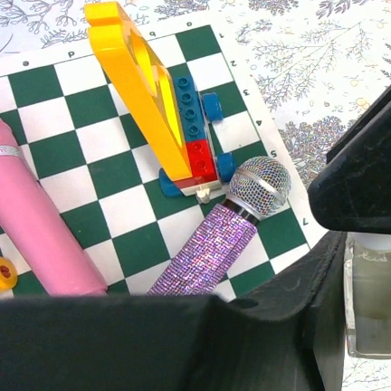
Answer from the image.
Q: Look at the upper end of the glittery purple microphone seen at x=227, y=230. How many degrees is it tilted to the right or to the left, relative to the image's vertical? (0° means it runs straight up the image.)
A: 36° to the right
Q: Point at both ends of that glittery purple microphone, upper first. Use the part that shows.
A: x=277, y=161 and x=170, y=307
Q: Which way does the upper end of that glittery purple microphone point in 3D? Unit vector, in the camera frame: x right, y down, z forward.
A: x=0.58, y=-0.82, z=0.02
